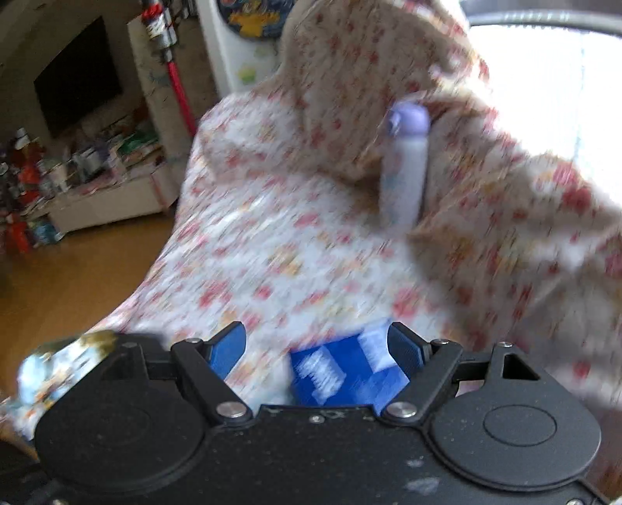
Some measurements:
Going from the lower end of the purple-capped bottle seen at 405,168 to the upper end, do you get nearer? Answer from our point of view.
yes
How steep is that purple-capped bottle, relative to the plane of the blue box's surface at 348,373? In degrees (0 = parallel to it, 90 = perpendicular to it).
79 degrees
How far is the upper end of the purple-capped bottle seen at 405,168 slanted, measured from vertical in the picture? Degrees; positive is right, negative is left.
7
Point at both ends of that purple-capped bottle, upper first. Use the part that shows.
411,100 and 395,236
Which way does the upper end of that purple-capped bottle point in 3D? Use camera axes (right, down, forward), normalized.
x=-0.01, y=-0.84, z=-0.55
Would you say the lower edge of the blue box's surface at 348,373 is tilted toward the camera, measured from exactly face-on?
yes
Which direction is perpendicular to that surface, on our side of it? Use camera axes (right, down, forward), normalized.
x=-0.19, y=-0.78, z=-0.59
